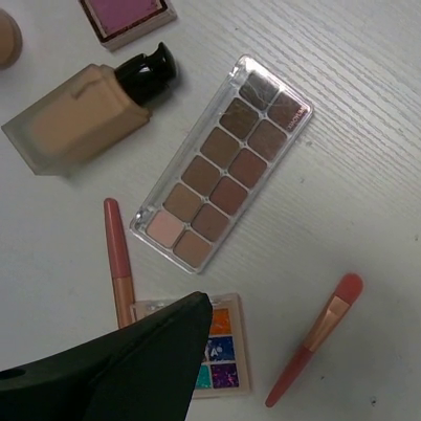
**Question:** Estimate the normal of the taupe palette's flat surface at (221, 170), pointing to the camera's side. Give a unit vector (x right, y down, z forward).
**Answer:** x=-0.30, y=0.07, z=-0.95

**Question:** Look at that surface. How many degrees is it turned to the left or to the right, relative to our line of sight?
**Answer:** 16 degrees to the left

